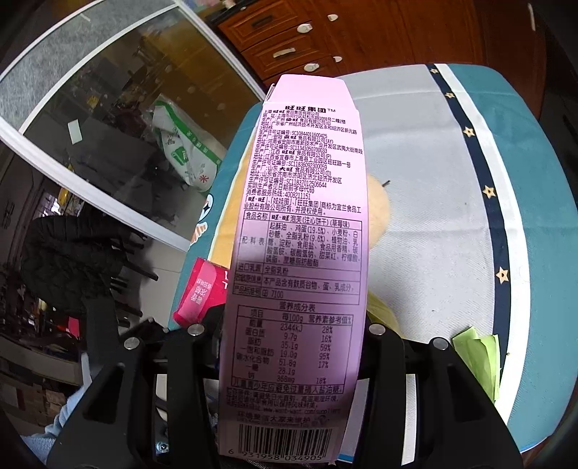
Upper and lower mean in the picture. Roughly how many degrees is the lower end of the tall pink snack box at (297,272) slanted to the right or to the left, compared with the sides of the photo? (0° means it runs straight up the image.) 5° to the left.
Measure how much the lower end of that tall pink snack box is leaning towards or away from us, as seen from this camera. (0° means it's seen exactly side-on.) 15° towards us.
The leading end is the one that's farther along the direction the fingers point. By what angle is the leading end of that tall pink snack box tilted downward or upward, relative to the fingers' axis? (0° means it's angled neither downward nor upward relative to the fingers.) 59° upward.
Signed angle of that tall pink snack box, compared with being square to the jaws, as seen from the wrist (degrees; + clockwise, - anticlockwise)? 6
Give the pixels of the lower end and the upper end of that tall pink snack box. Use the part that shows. (276,464) and (310,75)
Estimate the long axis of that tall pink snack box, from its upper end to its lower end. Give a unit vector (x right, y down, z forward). x=-0.09, y=0.96, z=-0.26
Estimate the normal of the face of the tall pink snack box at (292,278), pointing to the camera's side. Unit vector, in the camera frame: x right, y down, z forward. x=0.00, y=-0.26, z=-0.96
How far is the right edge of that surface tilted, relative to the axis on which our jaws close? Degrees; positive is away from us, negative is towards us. -1
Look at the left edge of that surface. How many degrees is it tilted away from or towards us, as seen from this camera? 1° towards us.
